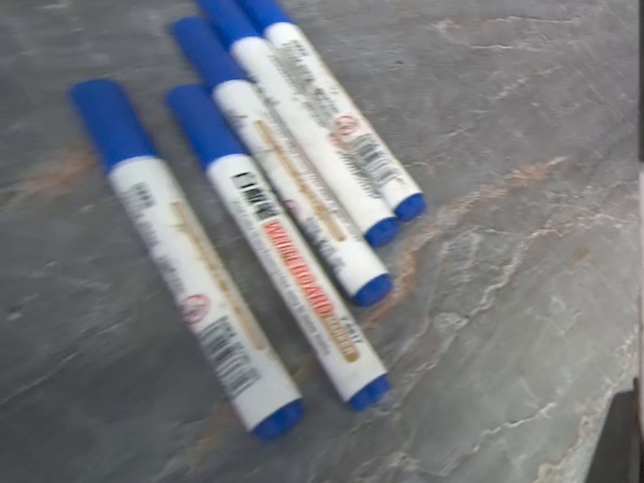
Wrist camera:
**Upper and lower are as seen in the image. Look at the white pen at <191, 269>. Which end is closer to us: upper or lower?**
lower

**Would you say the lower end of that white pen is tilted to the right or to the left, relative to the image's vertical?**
right

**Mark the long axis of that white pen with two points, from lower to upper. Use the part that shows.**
<282, 435> and <87, 80>

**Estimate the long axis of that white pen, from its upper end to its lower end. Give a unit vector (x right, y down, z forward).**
(0.45, 0.81, -0.39)

